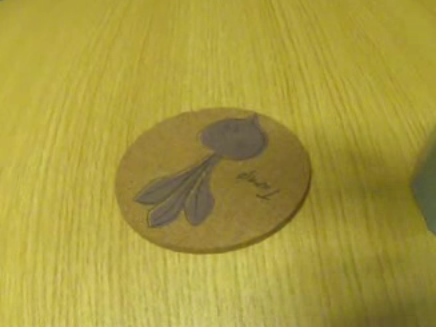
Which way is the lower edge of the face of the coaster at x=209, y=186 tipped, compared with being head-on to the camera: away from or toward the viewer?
toward
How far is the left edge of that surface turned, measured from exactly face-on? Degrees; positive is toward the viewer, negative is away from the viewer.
-7
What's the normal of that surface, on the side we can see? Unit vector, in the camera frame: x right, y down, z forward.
(-0.08, -0.62, -0.78)
